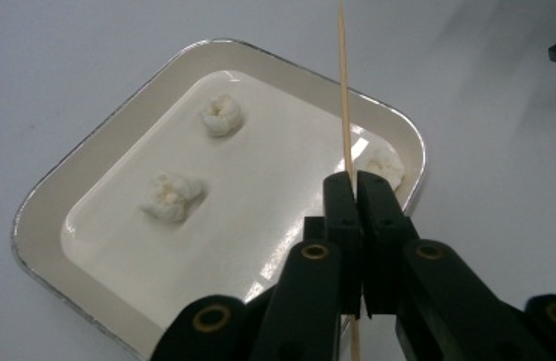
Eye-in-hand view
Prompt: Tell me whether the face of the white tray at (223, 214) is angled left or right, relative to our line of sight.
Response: left

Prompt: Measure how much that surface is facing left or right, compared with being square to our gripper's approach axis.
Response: right by 1°

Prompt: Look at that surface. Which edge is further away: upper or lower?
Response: the upper edge

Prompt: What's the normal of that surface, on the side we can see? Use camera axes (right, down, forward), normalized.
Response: [-0.11, -0.43, -0.90]

